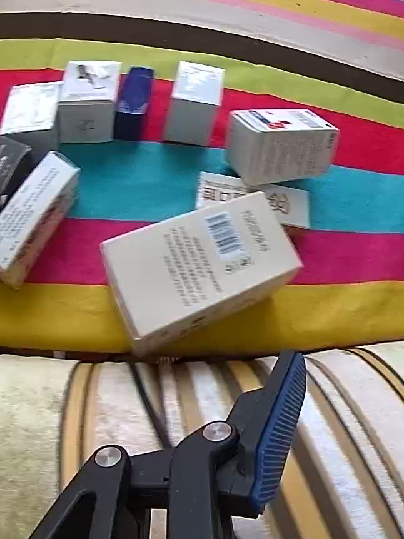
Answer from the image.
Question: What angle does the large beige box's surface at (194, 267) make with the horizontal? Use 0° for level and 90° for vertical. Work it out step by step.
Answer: Normal (right, down, forward): (0.18, -0.35, -0.92)
Up: (0.17, -0.36, -0.92)
Result: 0 degrees

